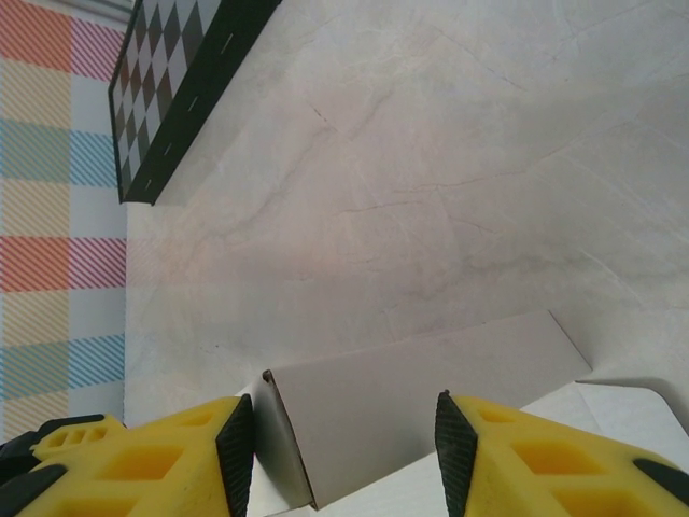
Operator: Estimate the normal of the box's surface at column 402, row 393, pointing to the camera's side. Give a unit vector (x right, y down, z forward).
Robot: x=0.49, y=-0.61, z=-0.62
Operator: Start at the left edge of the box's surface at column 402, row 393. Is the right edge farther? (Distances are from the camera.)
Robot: Yes.
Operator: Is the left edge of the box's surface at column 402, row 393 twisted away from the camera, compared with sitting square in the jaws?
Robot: No.
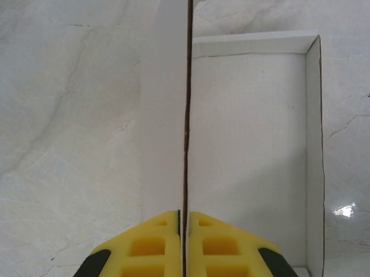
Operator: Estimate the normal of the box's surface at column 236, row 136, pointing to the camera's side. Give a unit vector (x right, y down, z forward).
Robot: x=-0.15, y=0.04, z=-0.99
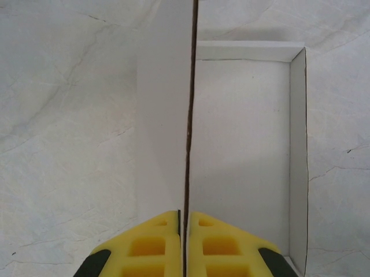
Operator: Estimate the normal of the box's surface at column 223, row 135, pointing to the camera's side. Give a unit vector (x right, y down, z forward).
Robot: x=0.00, y=0.04, z=-1.00
